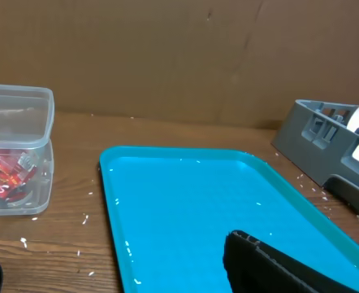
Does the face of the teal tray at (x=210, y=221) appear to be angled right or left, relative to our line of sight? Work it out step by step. Normal (right, down, forward): (0.25, -0.86, -0.45)
Result: right
